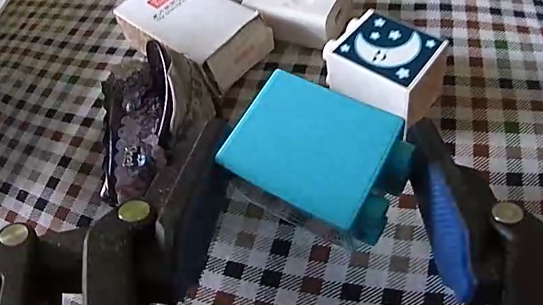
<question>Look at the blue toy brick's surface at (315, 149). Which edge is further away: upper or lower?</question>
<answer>upper</answer>
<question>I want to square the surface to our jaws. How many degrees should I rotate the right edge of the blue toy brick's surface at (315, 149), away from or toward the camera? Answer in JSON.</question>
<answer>{"turn": "away", "degrees": 5}</answer>
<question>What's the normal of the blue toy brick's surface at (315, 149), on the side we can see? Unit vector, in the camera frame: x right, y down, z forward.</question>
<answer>(-0.18, -0.40, -0.90)</answer>
